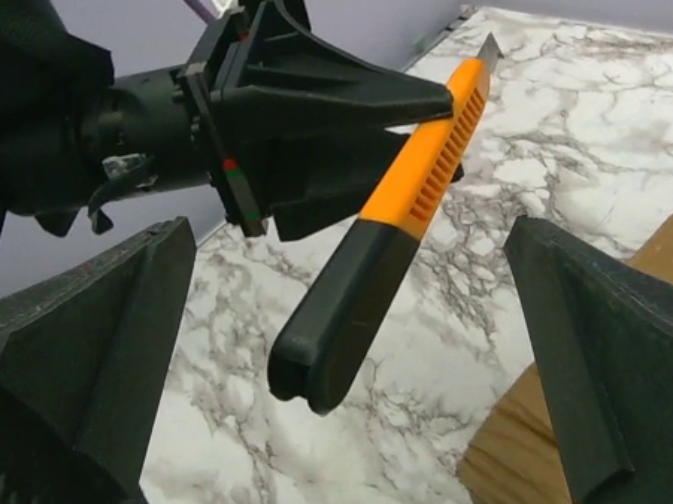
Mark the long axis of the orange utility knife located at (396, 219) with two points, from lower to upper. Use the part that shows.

(288, 404) and (499, 40)

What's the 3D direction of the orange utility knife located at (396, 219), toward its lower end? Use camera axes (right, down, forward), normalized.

x=-0.47, y=0.73, z=-0.50

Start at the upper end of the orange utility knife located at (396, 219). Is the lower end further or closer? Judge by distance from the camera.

closer

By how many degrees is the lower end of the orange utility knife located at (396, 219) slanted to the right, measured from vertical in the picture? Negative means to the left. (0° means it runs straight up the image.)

-30

